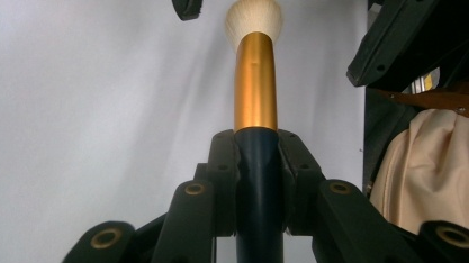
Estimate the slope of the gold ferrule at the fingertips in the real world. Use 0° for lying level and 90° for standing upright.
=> 3°
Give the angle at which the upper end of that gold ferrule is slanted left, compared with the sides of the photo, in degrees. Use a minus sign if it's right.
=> 0
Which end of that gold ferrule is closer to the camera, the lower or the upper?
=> lower
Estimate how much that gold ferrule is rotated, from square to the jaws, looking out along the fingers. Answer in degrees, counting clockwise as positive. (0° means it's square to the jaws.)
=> 2
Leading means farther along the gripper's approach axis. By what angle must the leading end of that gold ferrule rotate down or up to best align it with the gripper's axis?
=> turn it down by 53°
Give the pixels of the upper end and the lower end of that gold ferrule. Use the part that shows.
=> column 255, row 33 and column 256, row 132
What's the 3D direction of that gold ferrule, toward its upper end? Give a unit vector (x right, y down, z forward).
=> [0.03, -0.94, 0.35]
